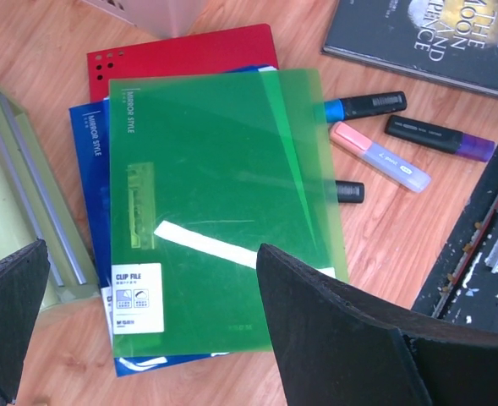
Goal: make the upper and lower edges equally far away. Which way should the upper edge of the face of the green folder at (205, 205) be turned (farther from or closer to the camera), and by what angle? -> Turn it 13° closer to the camera
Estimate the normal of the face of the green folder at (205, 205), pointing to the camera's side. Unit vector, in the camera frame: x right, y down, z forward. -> (0.21, -0.22, -0.95)
